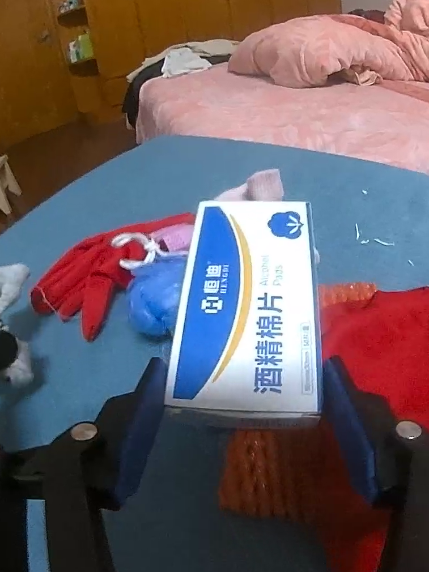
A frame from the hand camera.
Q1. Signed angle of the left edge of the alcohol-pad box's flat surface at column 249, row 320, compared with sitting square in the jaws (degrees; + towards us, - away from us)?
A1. -3

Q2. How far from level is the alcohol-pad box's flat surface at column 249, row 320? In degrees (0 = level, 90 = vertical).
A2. 12°

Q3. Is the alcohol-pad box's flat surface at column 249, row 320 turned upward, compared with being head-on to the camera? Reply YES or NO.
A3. YES

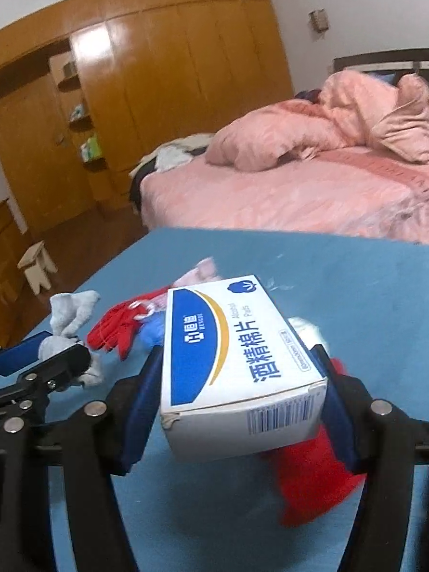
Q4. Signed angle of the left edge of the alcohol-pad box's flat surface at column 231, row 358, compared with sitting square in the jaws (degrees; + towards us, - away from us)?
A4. -5

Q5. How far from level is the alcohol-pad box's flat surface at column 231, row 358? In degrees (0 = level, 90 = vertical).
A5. 11°

